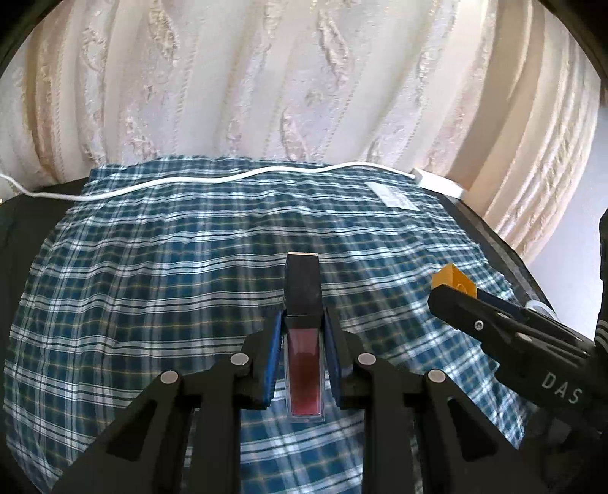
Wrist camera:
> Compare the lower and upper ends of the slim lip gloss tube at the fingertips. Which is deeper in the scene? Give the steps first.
Ends: upper (303, 252); lower (302, 421)
Axis, lower to upper (right, down, forward): x=0.00, y=-0.79, z=0.61
Result: Upper
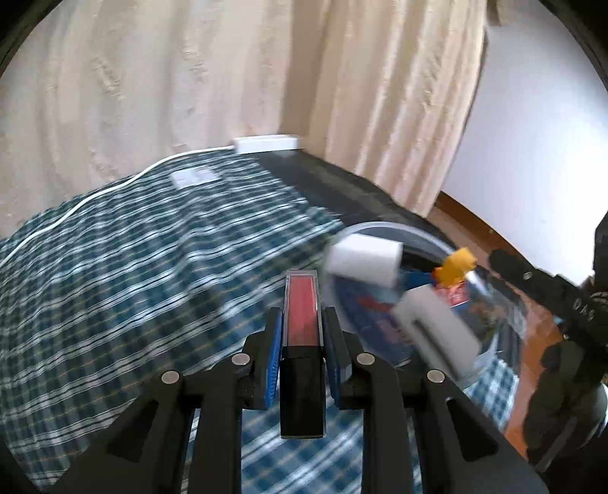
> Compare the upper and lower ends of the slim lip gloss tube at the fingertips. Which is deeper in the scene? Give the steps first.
Ends: upper (303, 270); lower (302, 438)
Axis, lower to upper (right, down, forward): x=0.00, y=-0.63, z=0.78
Result: Upper
